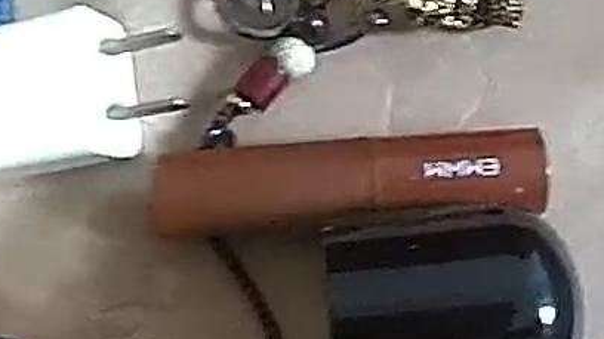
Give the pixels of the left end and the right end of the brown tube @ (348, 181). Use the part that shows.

(148, 198) and (548, 160)

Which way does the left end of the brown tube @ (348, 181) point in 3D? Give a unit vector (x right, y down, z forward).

[-0.98, 0.10, 0.16]

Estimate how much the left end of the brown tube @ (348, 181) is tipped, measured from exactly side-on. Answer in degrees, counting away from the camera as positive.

7

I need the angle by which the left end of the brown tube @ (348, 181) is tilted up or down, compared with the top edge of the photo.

down by 6°

